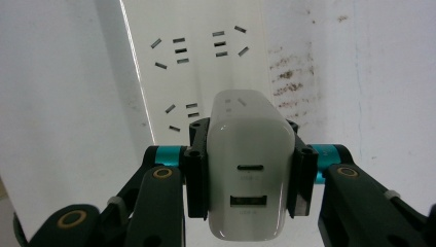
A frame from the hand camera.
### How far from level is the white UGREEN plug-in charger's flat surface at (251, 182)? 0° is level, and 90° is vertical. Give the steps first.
Normal (right, down, forward): (0.03, 0.28, -0.96)
Up: (0.08, 0.21, -0.97)
Result: 5 degrees

